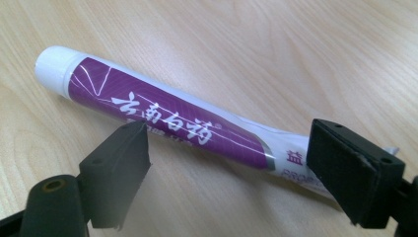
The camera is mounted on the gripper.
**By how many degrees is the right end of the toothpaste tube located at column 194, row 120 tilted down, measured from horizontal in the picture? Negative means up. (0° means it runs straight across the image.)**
21

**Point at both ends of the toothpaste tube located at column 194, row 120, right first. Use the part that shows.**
column 338, row 175 and column 37, row 60

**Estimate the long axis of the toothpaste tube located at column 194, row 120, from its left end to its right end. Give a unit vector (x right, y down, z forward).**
[0.93, 0.36, -0.02]

